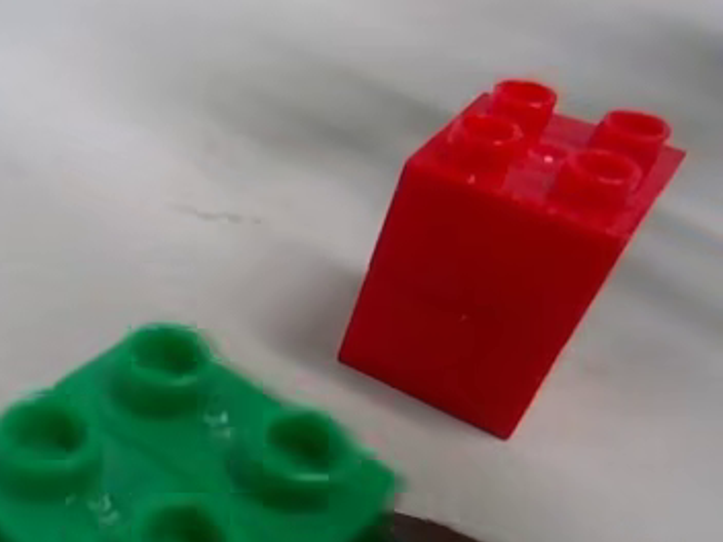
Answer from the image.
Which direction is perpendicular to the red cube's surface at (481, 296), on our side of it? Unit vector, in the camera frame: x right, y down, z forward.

(-0.42, 0.40, -0.82)

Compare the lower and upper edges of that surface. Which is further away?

the lower edge

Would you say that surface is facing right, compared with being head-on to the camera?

no

